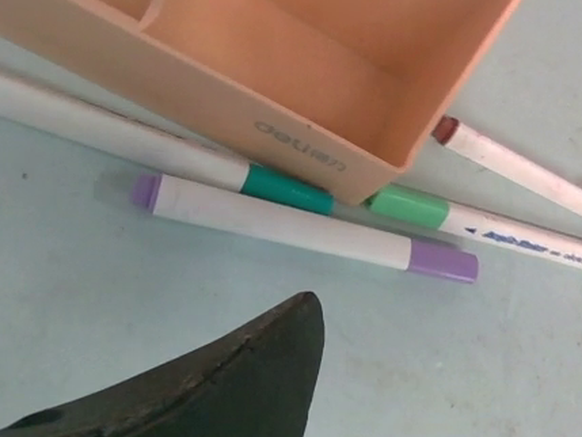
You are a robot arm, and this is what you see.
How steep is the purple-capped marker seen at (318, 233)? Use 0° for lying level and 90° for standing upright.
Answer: 1 degree
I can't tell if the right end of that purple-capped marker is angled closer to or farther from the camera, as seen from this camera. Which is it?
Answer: farther from the camera
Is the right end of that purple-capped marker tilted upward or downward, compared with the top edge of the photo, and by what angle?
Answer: 13 degrees downward
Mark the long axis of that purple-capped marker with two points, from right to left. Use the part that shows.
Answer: (478, 271) and (132, 189)
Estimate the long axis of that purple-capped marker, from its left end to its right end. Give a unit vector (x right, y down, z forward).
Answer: [0.94, 0.23, 0.24]
